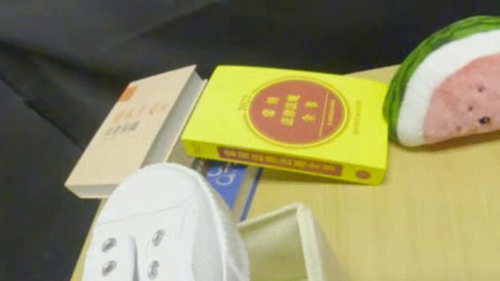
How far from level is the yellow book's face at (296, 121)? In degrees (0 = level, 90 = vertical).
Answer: 20°
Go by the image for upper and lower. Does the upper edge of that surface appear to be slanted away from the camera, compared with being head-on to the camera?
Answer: Yes
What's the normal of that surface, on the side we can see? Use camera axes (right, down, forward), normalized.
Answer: [-0.12, -0.63, -0.77]
